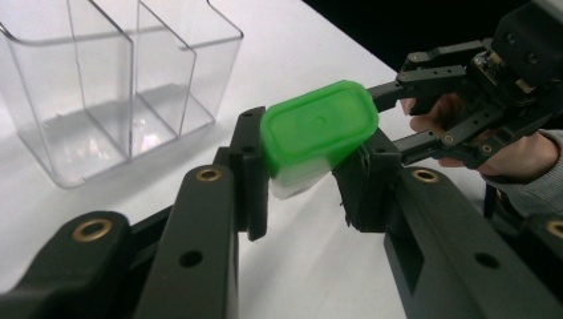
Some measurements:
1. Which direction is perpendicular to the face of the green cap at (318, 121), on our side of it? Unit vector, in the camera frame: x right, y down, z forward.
(0.00, -0.04, -1.00)
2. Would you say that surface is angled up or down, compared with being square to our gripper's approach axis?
up
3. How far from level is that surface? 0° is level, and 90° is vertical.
44°
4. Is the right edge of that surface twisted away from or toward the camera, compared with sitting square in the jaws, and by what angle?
0°
